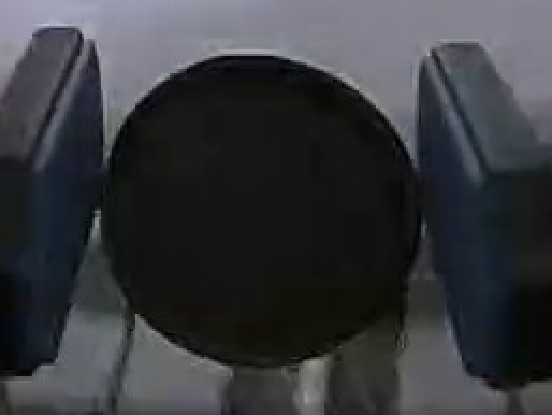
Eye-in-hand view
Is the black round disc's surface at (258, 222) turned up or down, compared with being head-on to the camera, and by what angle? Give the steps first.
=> Normal (right, down, forward): x=-0.12, y=0.02, z=-0.99
Result: Down by 2°
